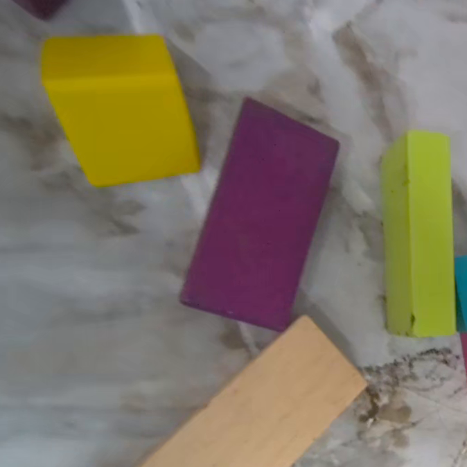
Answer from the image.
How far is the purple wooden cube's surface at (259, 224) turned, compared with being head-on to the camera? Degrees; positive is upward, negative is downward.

10

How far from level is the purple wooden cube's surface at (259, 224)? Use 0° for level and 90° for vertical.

2°.

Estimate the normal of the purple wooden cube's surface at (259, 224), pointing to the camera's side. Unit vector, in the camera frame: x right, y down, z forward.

(-0.03, -0.16, -0.99)

